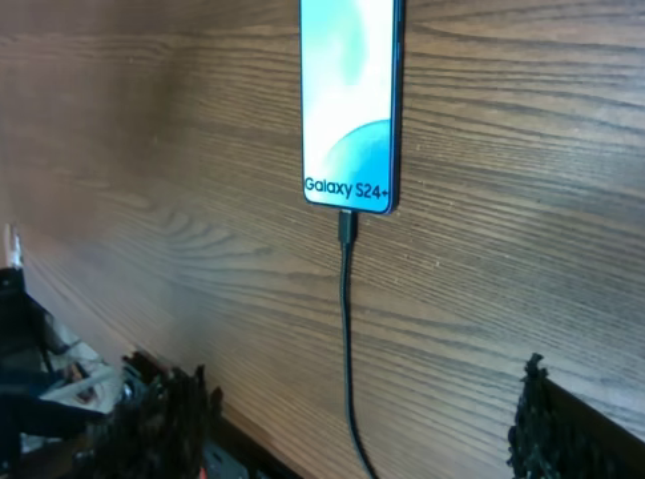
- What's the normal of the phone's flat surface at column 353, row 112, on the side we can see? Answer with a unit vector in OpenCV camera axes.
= x=-0.66, y=0.18, z=-0.73
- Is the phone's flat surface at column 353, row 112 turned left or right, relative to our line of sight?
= Left
